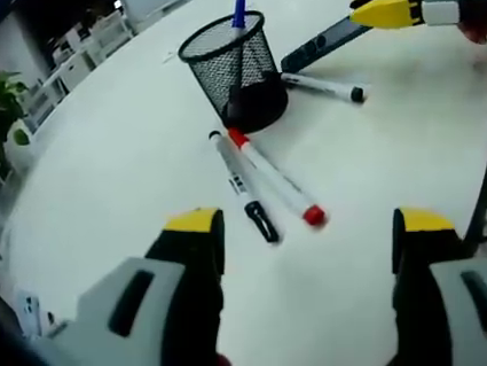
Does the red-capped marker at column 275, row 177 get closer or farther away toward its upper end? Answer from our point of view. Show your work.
Ends: upper column 229, row 128; lower column 323, row 224
Axis, lower to upper (right, down, forward): (-0.47, -0.61, 0.63)
Result: Farther away

